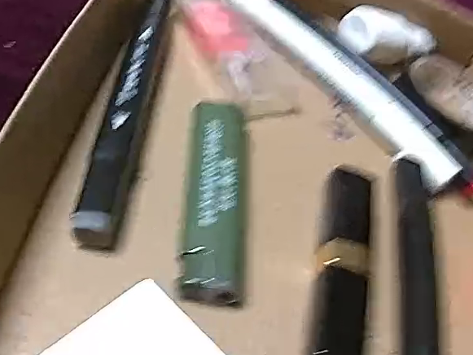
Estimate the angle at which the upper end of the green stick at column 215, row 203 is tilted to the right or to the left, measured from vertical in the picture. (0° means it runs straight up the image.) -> Right by 5 deg
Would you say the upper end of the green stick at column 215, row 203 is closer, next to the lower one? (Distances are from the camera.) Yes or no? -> No
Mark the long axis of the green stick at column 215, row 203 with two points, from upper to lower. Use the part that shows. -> column 223, row 103 and column 207, row 304
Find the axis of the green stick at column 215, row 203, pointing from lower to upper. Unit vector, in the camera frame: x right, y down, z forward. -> x=0.04, y=-0.78, z=0.63
